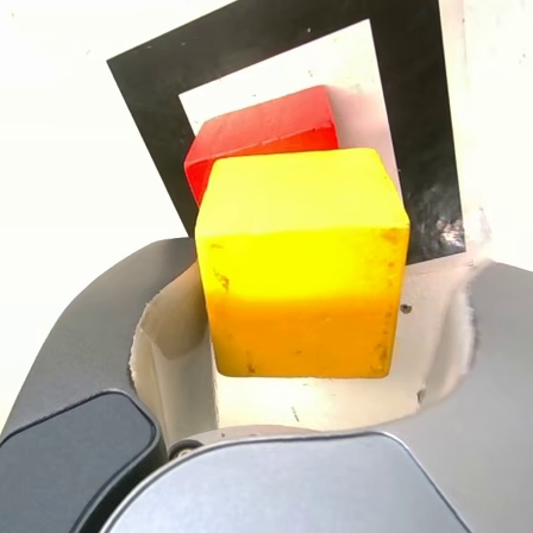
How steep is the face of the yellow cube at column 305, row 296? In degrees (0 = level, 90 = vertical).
6 degrees
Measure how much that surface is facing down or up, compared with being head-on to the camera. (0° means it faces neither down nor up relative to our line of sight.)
32 degrees down
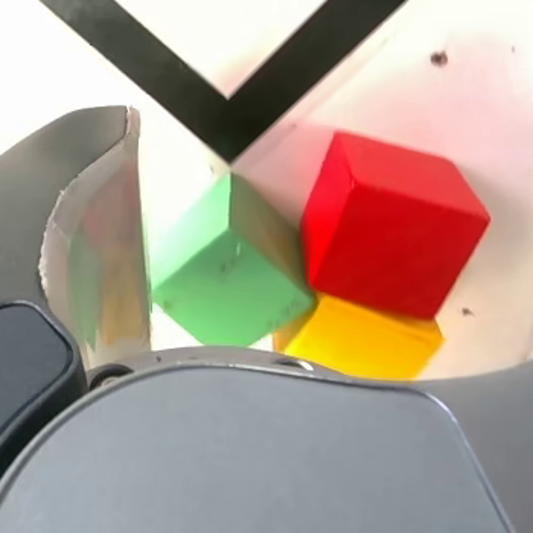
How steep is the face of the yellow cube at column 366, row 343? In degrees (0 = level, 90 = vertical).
2 degrees
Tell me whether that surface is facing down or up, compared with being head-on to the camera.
Down
